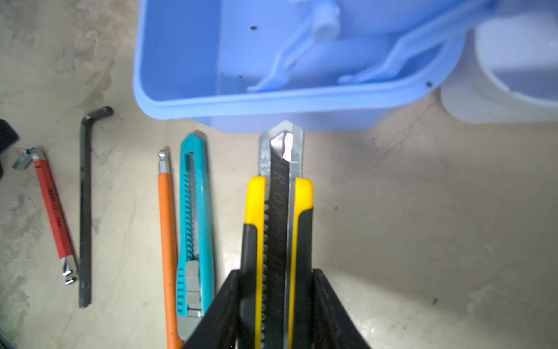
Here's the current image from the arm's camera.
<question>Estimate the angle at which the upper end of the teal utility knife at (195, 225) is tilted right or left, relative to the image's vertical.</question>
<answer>0 degrees</answer>
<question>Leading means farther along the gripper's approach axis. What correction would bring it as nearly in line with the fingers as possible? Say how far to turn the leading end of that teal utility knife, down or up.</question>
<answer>Turn it 53 degrees down</answer>
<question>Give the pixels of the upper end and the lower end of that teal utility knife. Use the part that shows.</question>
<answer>(194, 134) and (195, 337)</answer>
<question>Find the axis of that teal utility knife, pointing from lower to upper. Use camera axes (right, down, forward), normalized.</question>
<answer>(-0.08, -0.98, 0.16)</answer>
